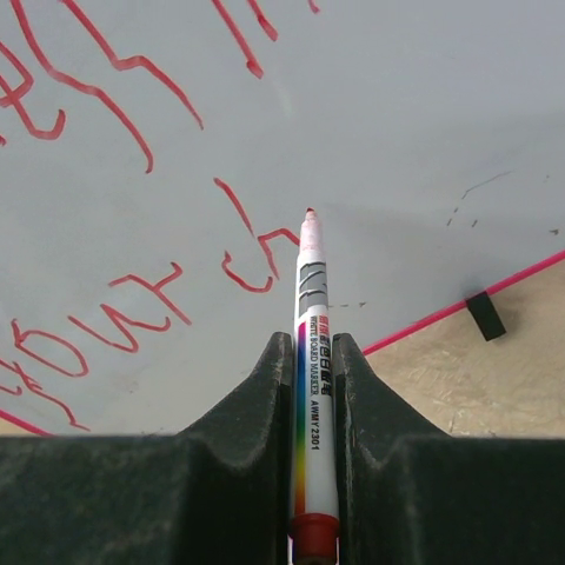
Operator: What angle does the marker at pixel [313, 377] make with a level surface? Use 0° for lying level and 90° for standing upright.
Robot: 32°
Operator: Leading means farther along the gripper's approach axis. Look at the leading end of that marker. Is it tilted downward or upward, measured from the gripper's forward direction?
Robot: down
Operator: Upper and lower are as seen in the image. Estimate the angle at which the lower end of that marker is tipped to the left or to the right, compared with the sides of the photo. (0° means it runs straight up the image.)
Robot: 1° right
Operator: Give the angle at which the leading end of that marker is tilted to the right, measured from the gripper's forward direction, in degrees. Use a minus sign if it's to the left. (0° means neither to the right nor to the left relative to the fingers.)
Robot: -1
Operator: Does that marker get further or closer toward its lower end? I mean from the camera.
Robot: closer
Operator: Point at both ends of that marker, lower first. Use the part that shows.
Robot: [316, 564] and [310, 208]
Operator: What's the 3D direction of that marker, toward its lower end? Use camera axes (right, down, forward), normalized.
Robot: (-0.04, 0.51, -0.86)
